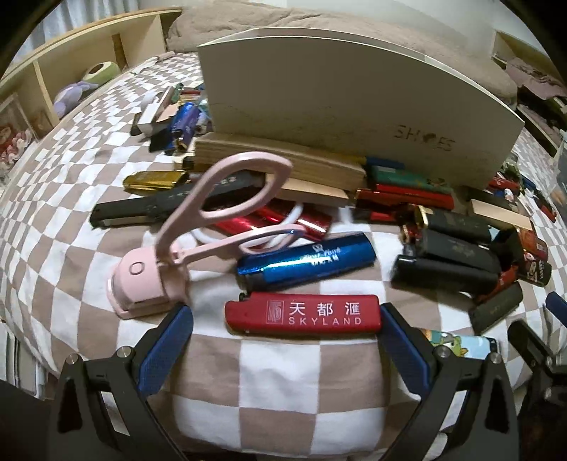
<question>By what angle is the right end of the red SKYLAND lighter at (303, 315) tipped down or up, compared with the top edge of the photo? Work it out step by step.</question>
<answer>Ends: right (381, 314); left (224, 310)
Result: Down by 1°</answer>
